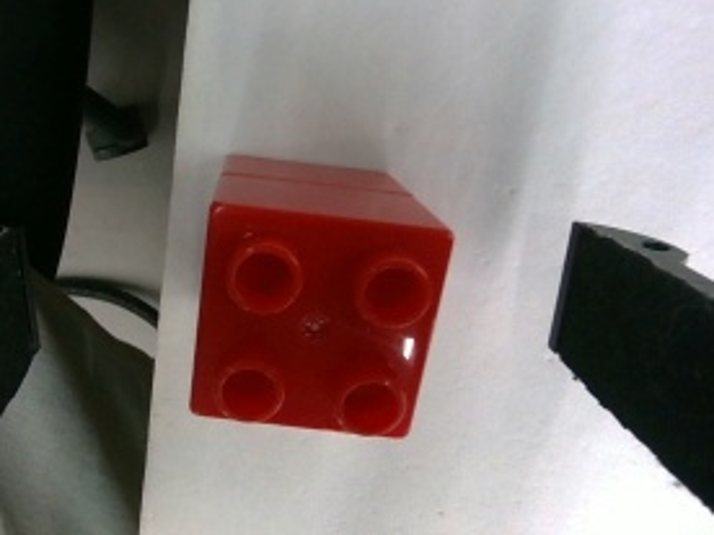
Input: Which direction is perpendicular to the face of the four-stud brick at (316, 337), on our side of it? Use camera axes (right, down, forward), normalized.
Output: x=0.21, y=0.29, z=-0.93
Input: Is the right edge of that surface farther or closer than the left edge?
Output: farther
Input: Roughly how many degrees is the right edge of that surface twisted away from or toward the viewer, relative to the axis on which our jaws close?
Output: 0 deg
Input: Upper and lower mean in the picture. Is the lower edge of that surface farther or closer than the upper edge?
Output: farther
